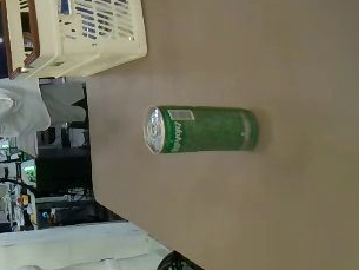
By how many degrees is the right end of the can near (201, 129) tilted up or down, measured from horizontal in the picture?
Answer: Down by 1 degree.
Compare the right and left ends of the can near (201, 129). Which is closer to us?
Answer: The left end.
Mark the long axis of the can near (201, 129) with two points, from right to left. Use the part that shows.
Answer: (258, 131) and (143, 130)
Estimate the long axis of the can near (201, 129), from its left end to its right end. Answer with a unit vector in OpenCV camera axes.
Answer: [0.89, -0.02, 0.46]
